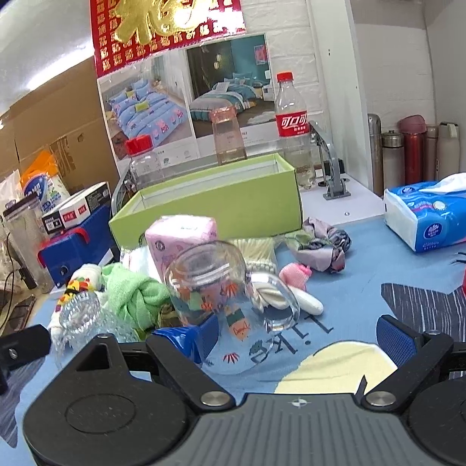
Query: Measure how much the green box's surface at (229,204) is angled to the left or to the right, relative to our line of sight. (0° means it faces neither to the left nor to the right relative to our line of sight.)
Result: 0 degrees
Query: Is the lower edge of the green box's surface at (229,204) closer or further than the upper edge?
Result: further
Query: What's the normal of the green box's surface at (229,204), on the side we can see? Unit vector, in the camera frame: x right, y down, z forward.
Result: x=0.01, y=0.40, z=-0.92
